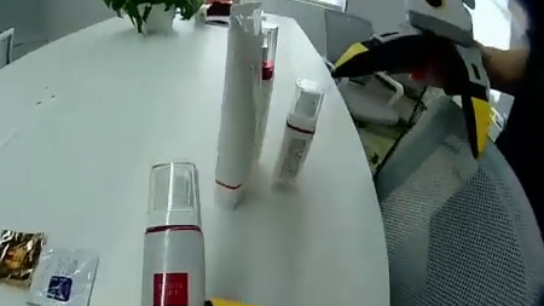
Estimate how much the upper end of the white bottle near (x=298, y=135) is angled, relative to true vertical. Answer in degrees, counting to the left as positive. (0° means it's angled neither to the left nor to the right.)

0

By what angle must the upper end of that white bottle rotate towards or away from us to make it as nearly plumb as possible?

Turn it 3 degrees towards us.

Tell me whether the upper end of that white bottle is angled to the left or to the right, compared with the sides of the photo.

To the right.

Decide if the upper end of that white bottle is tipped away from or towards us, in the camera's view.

Towards us.

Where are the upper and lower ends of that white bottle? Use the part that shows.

(x=311, y=81) and (x=281, y=188)

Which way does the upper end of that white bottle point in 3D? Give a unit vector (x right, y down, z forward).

x=0.22, y=-0.81, z=-0.55

